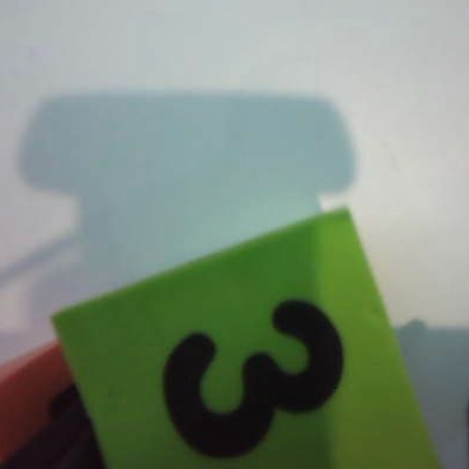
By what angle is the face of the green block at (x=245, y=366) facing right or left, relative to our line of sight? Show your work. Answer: Normal (right, down, forward): [-0.18, 0.03, -0.98]
Result: 9° left
